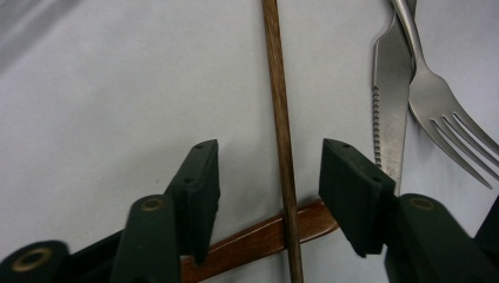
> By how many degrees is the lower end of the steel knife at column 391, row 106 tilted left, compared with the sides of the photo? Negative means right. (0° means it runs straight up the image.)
2
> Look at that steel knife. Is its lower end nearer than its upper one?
yes
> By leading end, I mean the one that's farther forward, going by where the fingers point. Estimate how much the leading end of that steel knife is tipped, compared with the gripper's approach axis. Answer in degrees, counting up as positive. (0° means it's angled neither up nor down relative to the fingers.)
67
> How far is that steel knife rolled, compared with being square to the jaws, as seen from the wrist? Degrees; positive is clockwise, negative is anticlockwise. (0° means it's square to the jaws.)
5
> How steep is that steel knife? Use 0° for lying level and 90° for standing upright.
2 degrees
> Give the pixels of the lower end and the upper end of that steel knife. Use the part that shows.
column 387, row 193 and column 394, row 12
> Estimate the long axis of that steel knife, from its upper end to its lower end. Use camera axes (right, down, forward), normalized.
(-0.09, 0.99, -0.09)
